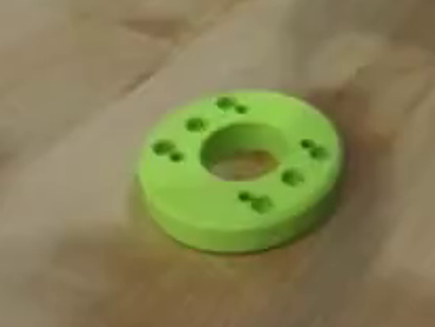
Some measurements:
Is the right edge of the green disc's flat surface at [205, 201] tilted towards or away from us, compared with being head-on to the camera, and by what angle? 9° towards us
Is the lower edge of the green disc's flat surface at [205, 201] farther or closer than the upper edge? Closer
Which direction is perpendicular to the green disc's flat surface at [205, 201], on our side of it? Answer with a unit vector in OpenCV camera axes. (-0.11, -0.69, -0.71)
